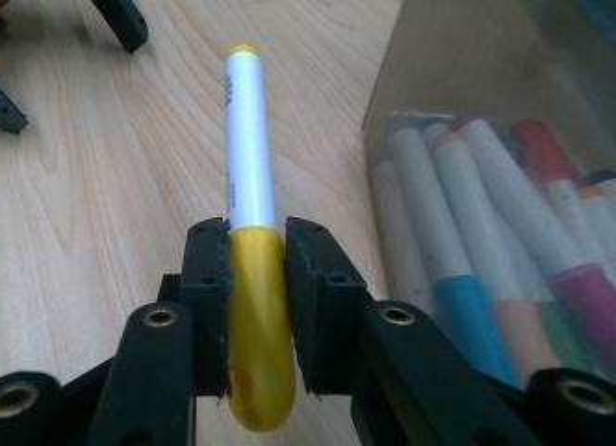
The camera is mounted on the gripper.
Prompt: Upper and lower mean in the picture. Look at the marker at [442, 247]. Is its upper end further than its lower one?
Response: Yes.

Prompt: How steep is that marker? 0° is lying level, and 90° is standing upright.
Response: 2 degrees.

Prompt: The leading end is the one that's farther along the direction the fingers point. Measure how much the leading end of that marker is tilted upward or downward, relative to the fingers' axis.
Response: 37 degrees upward.

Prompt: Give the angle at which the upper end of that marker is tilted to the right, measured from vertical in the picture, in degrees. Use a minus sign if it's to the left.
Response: -20

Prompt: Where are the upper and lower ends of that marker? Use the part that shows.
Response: [397, 122] and [493, 388]

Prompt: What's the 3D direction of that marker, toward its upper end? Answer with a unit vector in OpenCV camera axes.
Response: [-0.11, -0.82, 0.56]

